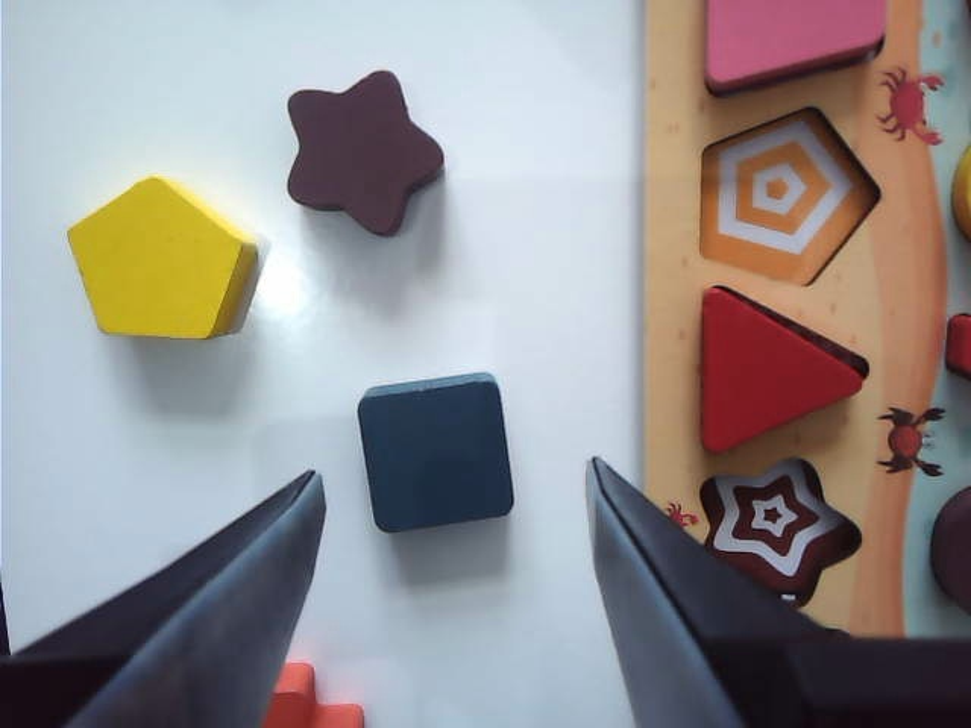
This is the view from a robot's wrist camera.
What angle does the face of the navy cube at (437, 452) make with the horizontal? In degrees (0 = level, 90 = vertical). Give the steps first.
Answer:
Normal (right, down, forward): x=0.05, y=0.17, z=-0.98
Up: x=0.04, y=0.12, z=-0.99
Result: 3°
